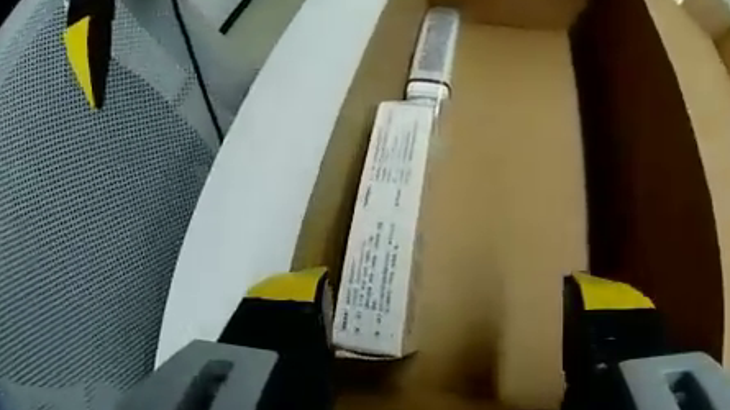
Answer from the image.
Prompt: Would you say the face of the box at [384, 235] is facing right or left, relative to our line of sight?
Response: left

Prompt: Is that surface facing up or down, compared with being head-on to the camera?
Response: up

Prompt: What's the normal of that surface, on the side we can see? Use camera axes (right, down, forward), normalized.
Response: x=-0.21, y=-0.37, z=-0.91

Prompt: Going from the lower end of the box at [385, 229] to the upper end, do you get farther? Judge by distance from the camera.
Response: yes

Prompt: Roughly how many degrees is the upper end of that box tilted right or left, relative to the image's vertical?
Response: 8° right

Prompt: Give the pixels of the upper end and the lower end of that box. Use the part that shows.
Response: [406, 100] and [369, 357]

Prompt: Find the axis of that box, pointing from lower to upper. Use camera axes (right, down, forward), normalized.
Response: x=0.18, y=-0.93, z=0.33

